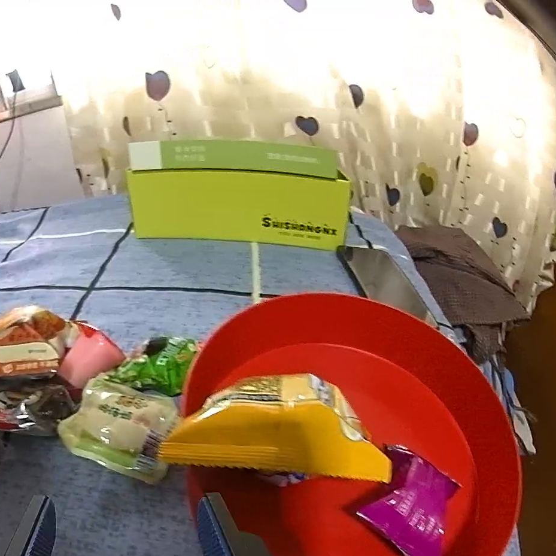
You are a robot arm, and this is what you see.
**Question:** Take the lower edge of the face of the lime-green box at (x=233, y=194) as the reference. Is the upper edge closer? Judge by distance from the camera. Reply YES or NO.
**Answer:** YES

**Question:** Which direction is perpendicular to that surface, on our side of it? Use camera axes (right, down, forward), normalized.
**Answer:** (0.04, 0.49, -0.87)

